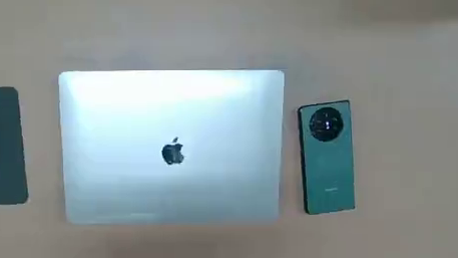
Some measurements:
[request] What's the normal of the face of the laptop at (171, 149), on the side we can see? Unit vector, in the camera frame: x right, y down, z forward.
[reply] x=0.18, y=0.04, z=-0.98
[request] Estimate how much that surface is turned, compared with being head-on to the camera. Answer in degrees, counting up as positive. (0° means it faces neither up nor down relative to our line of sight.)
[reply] -5
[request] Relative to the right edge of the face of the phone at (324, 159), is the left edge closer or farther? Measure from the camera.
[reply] closer
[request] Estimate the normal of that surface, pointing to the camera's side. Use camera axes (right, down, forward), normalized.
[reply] x=0.18, y=0.05, z=-0.98
